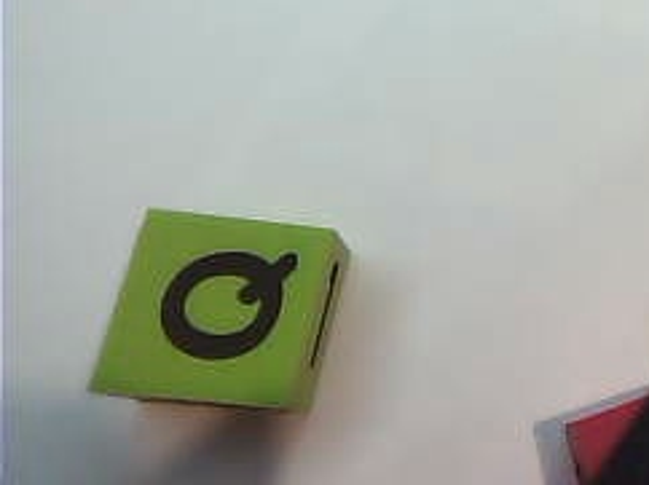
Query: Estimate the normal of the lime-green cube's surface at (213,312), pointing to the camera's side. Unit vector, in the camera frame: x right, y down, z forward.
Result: [-0.10, -0.14, -0.98]
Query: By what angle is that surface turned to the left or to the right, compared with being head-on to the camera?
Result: 10 degrees left
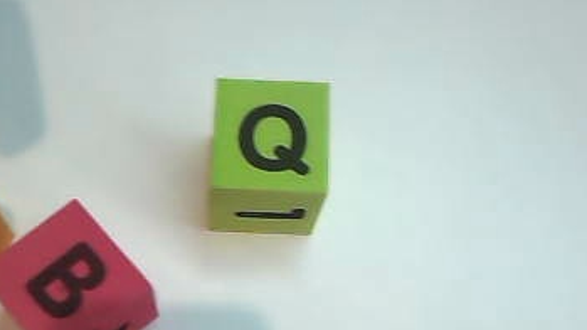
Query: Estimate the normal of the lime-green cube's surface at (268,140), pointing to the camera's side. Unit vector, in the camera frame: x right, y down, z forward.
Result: [0.11, -0.43, -0.89]
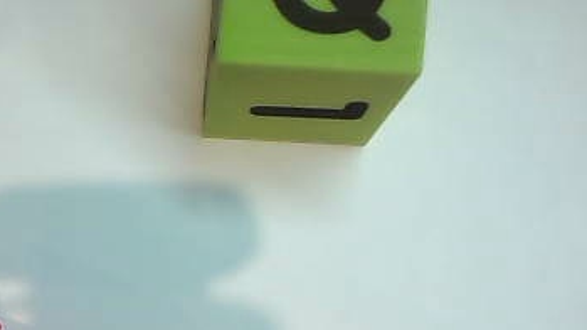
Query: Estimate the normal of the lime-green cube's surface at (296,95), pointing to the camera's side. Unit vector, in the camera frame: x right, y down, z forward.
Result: [-0.05, 0.94, -0.32]
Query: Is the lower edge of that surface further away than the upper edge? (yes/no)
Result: yes
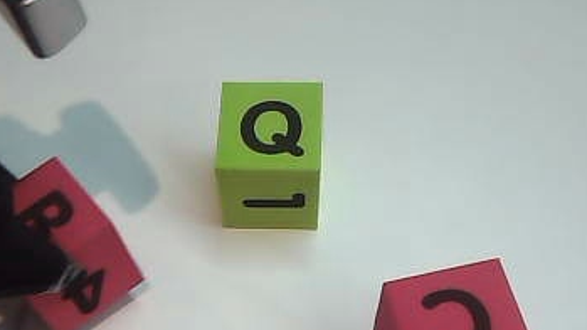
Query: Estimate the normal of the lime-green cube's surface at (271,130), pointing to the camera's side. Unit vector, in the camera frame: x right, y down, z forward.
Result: [-0.01, -0.60, -0.80]
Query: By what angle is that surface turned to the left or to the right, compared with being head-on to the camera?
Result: 2 degrees left
